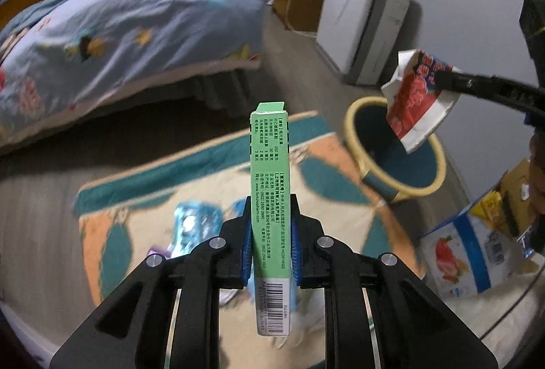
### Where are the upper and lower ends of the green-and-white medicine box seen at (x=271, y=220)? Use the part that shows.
(x=269, y=102) and (x=273, y=335)

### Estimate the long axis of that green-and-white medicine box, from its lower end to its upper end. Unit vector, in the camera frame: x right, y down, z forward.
x=-0.02, y=-1.00, z=0.02

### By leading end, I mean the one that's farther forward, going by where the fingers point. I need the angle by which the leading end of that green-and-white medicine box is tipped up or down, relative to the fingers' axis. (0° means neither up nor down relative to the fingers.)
Up by 64 deg.

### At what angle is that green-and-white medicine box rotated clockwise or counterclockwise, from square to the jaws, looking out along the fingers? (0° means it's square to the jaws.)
Counterclockwise by 1 deg.

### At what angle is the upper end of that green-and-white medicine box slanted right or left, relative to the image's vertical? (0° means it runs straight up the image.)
Left by 1 deg.

